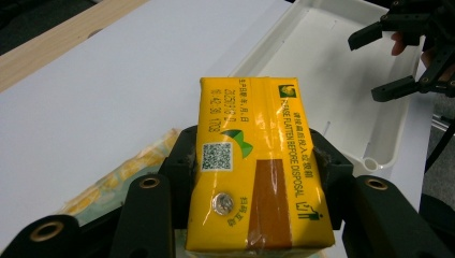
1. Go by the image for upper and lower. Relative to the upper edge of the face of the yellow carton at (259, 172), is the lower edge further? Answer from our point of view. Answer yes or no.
No.
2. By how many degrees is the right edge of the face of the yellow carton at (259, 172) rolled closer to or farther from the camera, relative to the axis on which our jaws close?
Farther from the camera by 3 deg.
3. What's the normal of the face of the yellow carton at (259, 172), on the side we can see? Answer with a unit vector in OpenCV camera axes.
x=0.05, y=-0.54, z=-0.84
